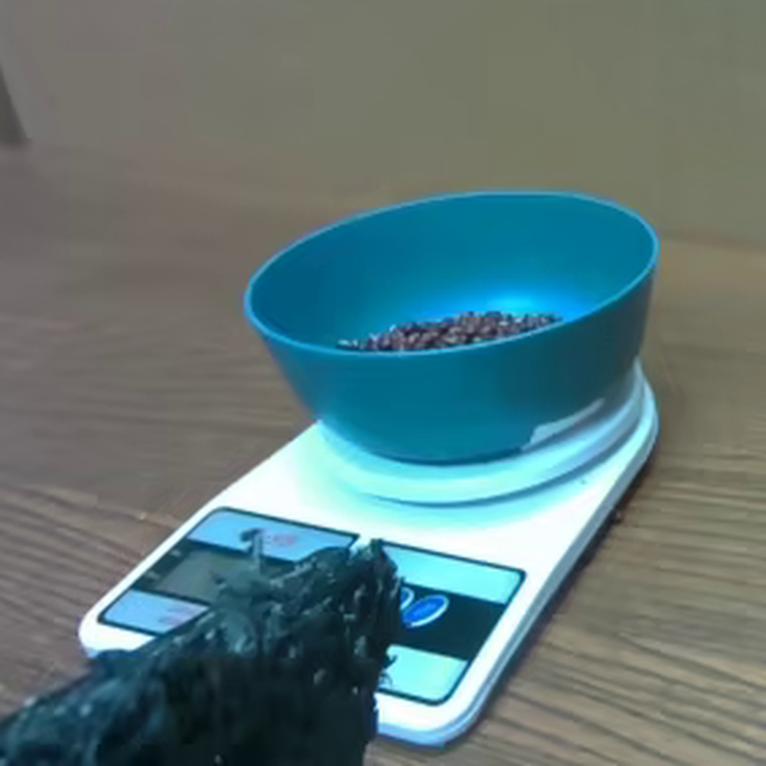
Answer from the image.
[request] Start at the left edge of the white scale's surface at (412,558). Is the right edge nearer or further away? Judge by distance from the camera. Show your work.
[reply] Normal (right, down, forward): x=-0.25, y=-0.80, z=-0.55
Result: Nearer
